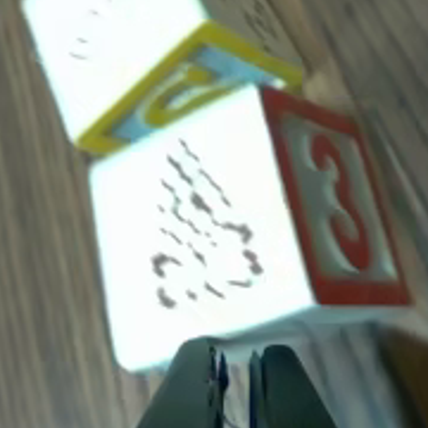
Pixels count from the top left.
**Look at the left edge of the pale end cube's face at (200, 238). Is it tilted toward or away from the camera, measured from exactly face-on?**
away

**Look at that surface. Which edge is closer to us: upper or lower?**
lower

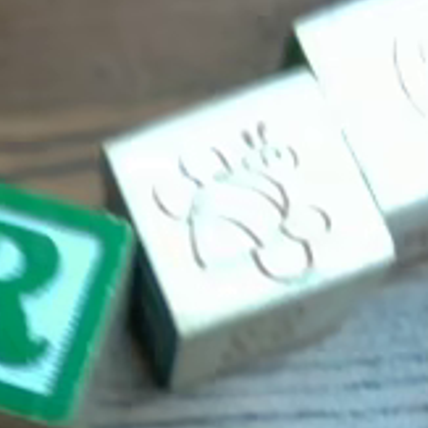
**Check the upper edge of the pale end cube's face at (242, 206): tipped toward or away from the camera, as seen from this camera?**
away

